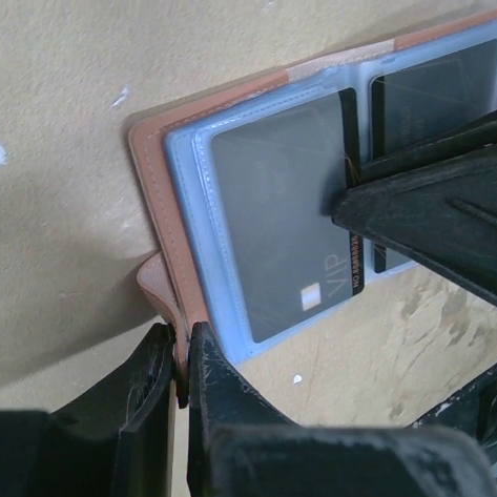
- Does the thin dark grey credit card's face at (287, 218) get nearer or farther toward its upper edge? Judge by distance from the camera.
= Nearer
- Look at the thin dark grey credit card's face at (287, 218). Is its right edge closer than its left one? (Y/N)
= N
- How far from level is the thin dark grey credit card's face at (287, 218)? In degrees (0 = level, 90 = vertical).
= 4°
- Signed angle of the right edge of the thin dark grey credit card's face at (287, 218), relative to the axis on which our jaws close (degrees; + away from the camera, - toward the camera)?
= 27
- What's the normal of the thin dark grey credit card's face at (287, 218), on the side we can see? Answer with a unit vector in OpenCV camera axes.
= [0.53, 0.32, -0.79]
